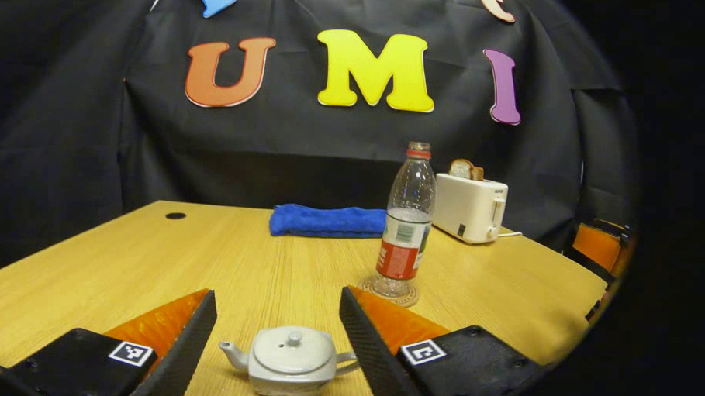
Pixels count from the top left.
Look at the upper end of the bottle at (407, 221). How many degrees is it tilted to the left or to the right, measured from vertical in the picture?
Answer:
Right by 12°.
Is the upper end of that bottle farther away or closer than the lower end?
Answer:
Closer.
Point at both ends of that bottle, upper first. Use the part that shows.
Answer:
(418, 142) and (385, 298)
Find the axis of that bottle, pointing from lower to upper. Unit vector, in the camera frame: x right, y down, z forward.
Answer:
(0.14, -0.99, -0.09)
